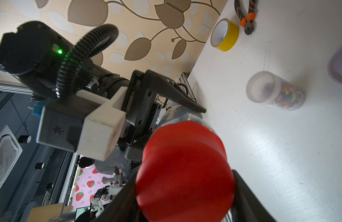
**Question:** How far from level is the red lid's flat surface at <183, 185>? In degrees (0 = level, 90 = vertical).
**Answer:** 65°

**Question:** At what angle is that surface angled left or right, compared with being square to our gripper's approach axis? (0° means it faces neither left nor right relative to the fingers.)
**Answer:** right by 3°

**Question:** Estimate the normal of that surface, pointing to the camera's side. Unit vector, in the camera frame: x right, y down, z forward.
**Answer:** [-0.03, 0.06, -1.00]

